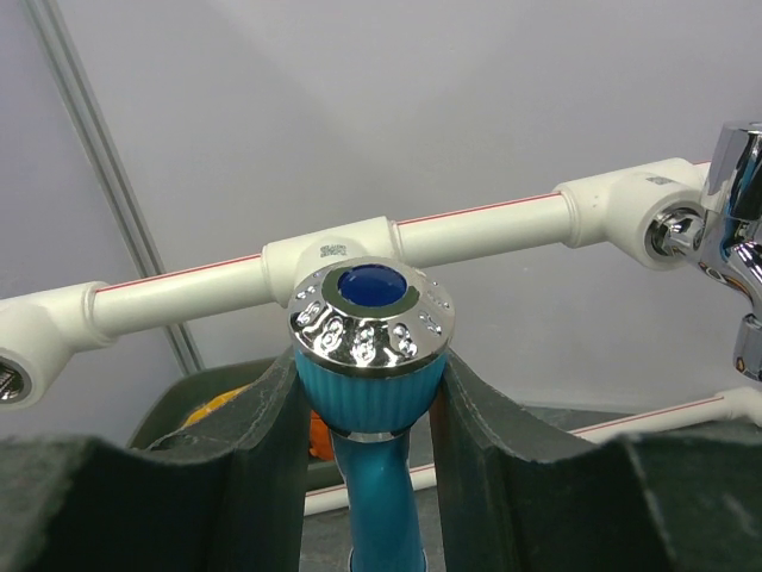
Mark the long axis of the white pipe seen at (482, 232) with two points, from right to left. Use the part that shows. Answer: (569, 213) and (400, 249)
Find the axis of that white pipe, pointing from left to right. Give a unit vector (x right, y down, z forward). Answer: [0.98, -0.21, 0.05]
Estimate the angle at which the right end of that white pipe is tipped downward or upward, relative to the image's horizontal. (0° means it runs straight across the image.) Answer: Up by 12°
